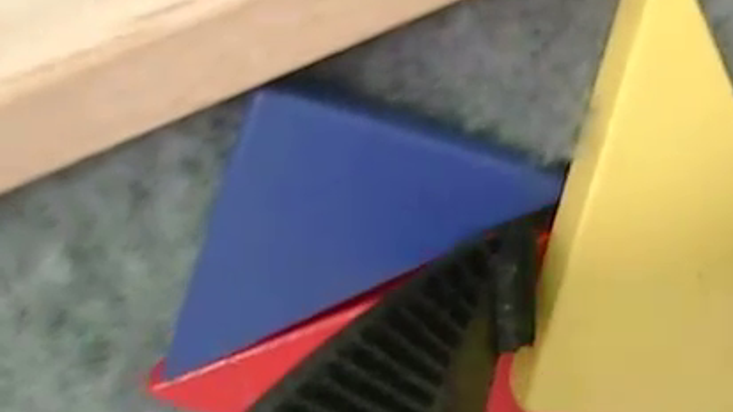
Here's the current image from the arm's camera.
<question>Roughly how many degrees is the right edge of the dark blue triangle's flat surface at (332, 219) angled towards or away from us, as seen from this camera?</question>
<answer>5° towards</answer>
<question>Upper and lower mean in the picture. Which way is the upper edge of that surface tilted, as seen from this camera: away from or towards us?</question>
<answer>towards</answer>
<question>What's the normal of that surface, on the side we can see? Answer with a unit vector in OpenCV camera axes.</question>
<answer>[-0.04, 0.45, -0.89]</answer>
